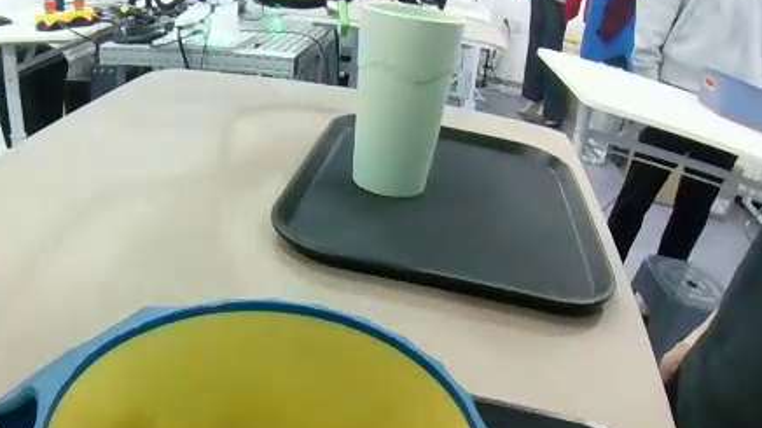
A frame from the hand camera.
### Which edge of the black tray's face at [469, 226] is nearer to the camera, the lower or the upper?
The lower edge

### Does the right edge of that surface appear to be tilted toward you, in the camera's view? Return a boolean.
False

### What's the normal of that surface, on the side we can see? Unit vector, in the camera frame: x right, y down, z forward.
[0.14, -0.90, -0.42]

